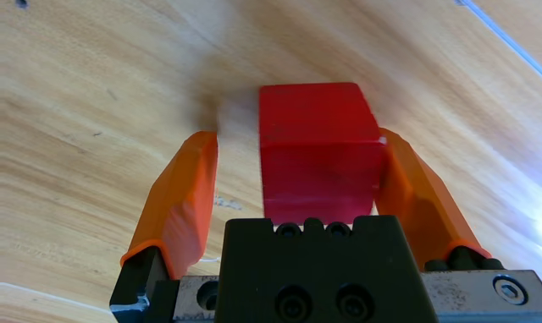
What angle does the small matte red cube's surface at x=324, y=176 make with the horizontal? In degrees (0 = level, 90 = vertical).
8 degrees.

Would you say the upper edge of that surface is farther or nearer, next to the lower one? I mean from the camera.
Nearer.

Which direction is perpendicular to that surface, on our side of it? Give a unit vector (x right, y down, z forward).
[-0.05, 0.56, -0.82]

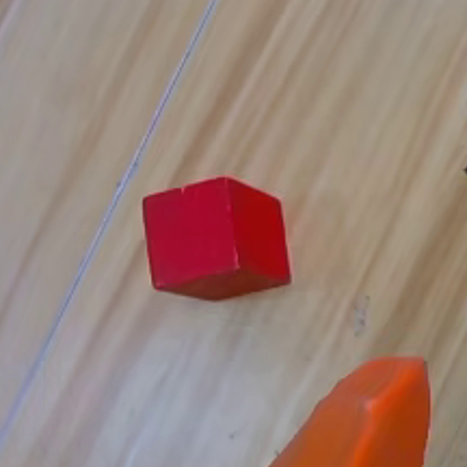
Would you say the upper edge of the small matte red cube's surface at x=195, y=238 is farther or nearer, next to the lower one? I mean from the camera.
Farther.

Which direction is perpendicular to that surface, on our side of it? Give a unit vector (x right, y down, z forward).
[-0.56, -0.18, -0.81]

